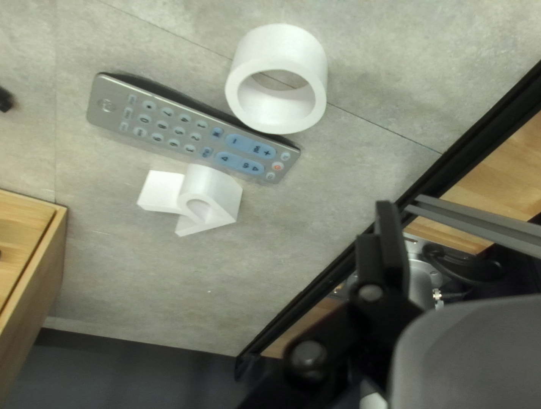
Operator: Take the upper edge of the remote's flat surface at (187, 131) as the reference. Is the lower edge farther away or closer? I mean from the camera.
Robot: farther away
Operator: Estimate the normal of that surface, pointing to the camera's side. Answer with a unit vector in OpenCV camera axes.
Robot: x=-0.03, y=0.78, z=-0.63
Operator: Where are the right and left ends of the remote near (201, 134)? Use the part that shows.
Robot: (293, 171) and (90, 89)
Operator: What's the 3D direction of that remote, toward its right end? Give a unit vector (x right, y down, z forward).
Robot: x=0.89, y=0.31, z=0.33
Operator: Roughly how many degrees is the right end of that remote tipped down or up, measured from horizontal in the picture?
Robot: down by 22°
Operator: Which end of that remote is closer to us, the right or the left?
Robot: the left end
